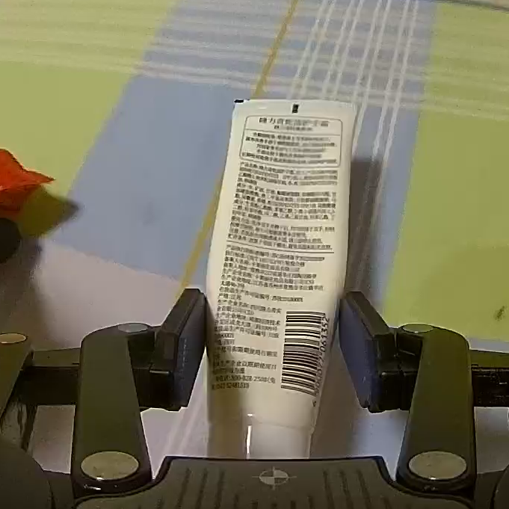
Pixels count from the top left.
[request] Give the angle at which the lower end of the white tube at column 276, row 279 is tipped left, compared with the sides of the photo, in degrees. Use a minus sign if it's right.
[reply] 7
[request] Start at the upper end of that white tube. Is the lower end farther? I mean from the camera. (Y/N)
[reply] N
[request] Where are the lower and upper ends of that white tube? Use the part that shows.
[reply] column 252, row 461 and column 299, row 96
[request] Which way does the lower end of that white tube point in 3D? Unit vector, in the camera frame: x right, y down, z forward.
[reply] [-0.14, 0.91, -0.39]
